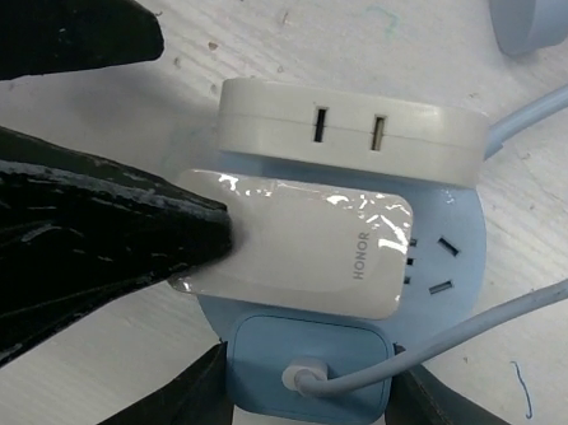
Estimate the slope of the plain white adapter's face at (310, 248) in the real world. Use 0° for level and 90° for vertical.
1 deg
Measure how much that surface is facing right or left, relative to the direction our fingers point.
5 deg left
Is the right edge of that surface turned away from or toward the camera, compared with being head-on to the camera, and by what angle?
4 deg toward the camera
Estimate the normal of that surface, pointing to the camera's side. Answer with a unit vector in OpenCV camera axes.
[-0.12, -0.08, -0.99]
